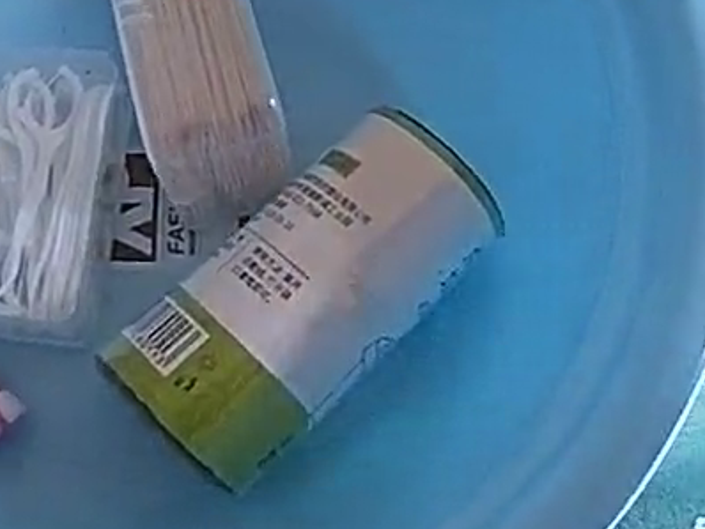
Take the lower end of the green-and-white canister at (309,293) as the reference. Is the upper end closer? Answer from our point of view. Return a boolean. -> False
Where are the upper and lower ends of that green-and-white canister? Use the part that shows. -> (448,146) and (165,435)
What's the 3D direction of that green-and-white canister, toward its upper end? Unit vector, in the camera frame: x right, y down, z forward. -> x=0.67, y=-0.72, z=0.18
